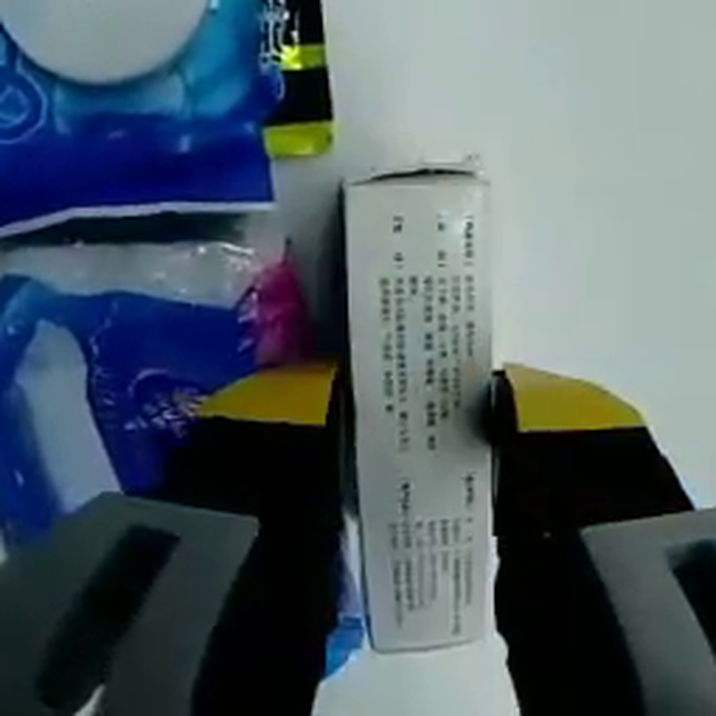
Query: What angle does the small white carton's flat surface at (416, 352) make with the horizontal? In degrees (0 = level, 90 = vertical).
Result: 12 degrees
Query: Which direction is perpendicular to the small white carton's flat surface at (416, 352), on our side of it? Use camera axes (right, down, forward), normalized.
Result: (0.02, 0.14, -0.99)
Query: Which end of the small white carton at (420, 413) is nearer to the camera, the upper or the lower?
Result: The upper end
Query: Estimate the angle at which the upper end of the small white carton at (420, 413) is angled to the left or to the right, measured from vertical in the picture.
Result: To the left by 2 degrees
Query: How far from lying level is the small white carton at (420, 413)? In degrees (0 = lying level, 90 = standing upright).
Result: 7 degrees
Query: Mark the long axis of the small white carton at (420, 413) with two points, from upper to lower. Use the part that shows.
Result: (412, 169) and (429, 650)
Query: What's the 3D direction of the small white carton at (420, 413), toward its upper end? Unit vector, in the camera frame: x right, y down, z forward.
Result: (-0.03, -0.98, -0.20)
